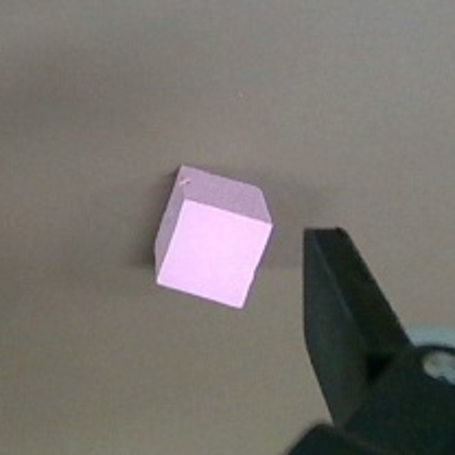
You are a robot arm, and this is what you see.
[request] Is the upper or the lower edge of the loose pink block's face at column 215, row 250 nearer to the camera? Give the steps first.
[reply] Normal (right, down, forward): x=0.08, y=0.43, z=-0.90
Result: Upper.
